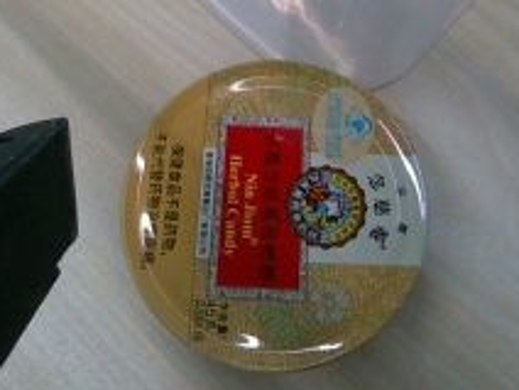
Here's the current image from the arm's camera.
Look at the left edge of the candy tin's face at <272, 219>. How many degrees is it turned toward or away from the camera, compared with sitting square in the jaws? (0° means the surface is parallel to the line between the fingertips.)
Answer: 0°
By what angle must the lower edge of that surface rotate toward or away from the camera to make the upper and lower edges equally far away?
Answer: turn it 5° away from the camera
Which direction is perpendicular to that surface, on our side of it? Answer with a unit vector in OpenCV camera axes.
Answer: [-0.01, -0.13, -0.99]
